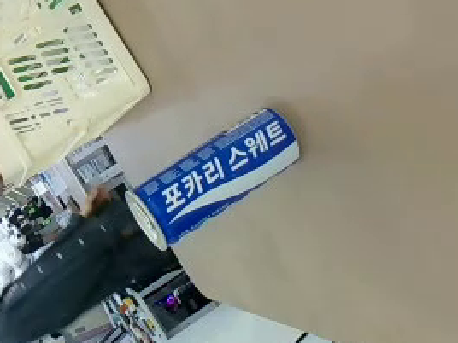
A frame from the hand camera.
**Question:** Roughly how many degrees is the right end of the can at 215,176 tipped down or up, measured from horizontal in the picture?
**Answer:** 34 deg up

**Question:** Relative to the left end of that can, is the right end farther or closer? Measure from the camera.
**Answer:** farther

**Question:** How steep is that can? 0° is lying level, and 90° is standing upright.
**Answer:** 88 deg

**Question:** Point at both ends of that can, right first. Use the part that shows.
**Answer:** 289,127 and 141,226

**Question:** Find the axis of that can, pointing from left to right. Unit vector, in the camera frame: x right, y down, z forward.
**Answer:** (0.79, -0.53, 0.32)

